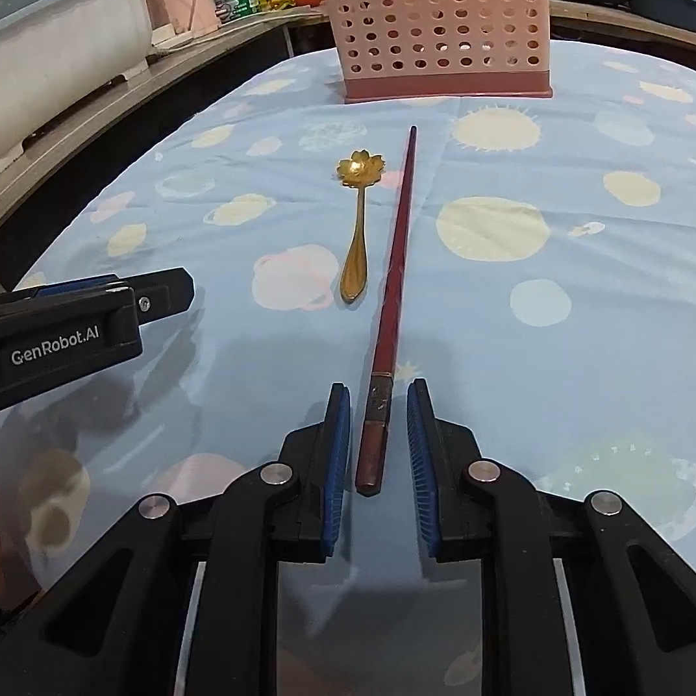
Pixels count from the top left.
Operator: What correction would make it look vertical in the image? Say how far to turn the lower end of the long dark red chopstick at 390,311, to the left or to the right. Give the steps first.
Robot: Ends: lower 366,496; upper 413,126
Result: turn it 7° right
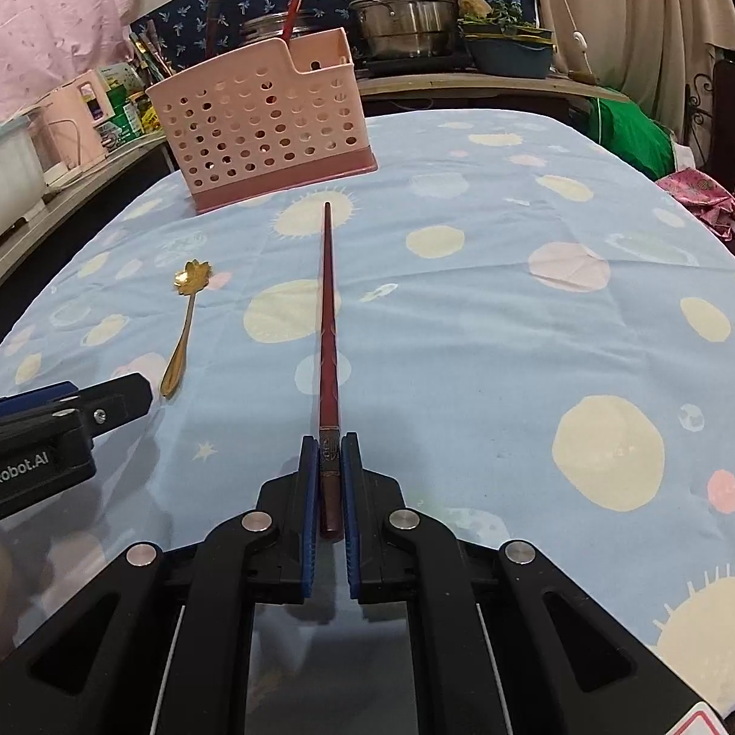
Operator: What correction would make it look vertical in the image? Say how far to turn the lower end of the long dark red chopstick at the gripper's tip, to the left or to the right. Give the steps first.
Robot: Ends: lower 330,540; upper 327,202
Result: turn it 1° left
